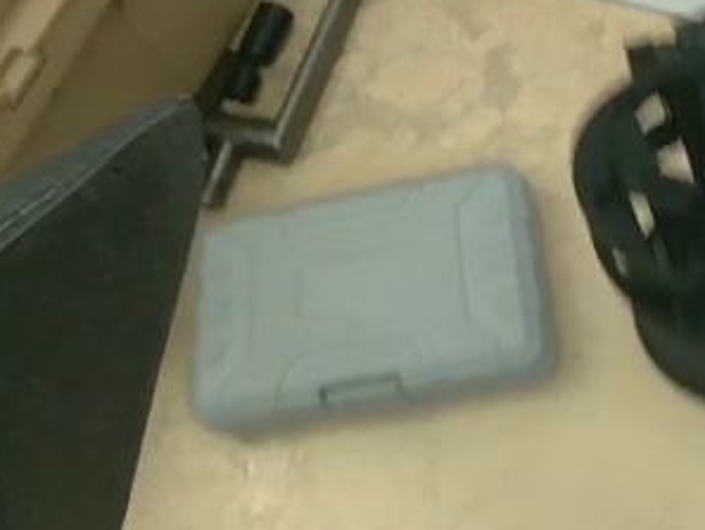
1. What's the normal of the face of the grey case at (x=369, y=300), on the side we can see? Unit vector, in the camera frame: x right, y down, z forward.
[-0.33, -0.33, -0.88]
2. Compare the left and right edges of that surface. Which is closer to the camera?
right
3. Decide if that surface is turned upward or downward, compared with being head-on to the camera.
up
